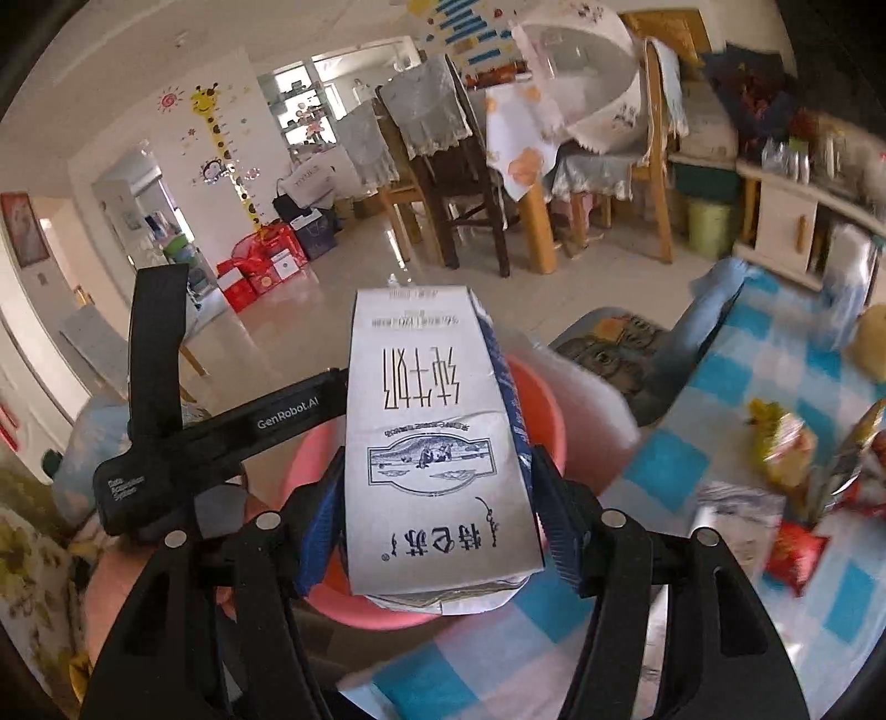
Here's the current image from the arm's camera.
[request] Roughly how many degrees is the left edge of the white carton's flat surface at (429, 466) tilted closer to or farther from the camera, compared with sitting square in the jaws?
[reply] closer to the camera by 2°
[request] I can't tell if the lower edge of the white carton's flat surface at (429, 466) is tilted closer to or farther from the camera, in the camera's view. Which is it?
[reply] closer to the camera
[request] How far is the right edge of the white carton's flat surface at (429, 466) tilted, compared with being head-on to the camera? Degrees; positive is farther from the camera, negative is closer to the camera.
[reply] 0
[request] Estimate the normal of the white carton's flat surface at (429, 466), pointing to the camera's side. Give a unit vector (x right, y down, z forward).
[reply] [0.03, -0.62, -0.79]
